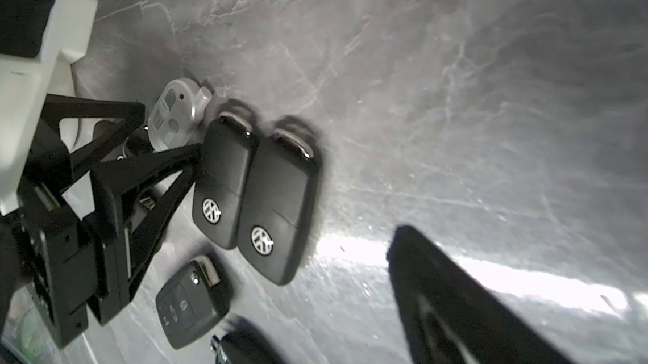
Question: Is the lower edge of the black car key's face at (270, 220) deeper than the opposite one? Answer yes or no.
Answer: yes

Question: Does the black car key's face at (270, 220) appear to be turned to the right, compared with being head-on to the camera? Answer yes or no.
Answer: no

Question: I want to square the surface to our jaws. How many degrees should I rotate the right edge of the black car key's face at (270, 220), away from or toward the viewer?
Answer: turn it away from the viewer by 41 deg

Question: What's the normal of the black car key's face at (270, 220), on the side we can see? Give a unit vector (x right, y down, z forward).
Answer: x=-0.39, y=0.34, z=-0.86

